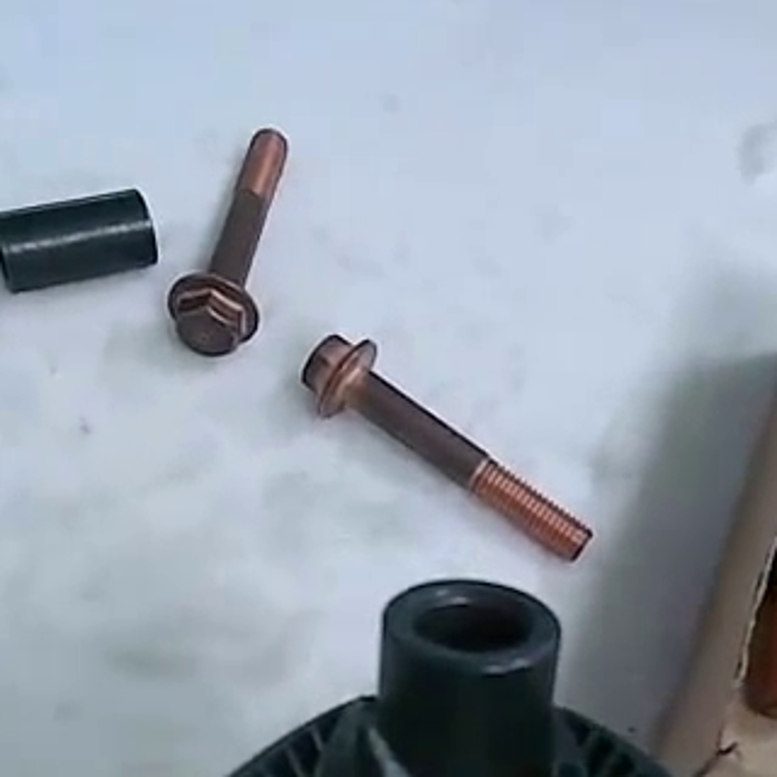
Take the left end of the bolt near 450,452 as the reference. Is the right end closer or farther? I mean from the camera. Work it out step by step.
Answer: Ends: right 584,548; left 311,353
Axis, left to right (right, down, forward): (0.79, 0.56, -0.27)
Result: Closer.
